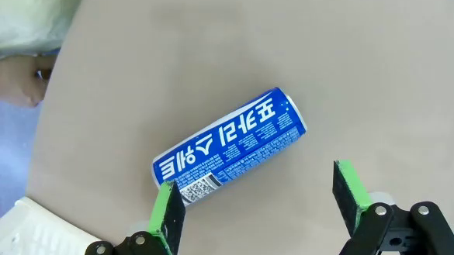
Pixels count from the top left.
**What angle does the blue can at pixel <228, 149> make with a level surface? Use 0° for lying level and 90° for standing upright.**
2°

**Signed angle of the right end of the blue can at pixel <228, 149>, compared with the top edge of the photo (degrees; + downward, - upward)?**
-32

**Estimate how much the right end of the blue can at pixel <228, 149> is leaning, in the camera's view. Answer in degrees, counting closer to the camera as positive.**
5

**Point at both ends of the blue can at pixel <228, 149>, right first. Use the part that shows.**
<295, 106> and <161, 191>

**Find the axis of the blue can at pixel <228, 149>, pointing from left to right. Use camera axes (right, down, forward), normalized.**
x=0.84, y=-0.54, z=-0.04

